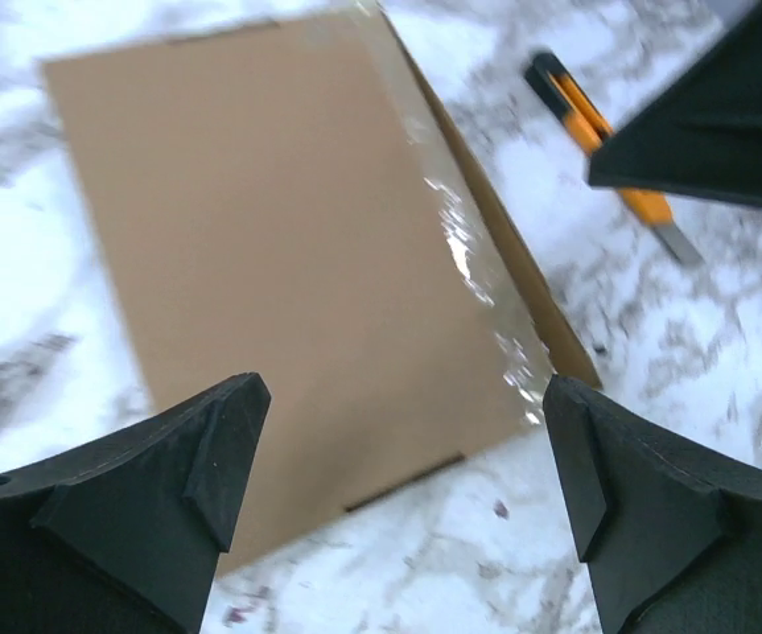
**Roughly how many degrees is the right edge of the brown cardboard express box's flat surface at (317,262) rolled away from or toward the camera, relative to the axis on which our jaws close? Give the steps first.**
Normal (right, down, forward): (0.12, -0.27, -0.95)
Line between the fingertips: (1.00, 0.00, -0.09)
Result: 12° away

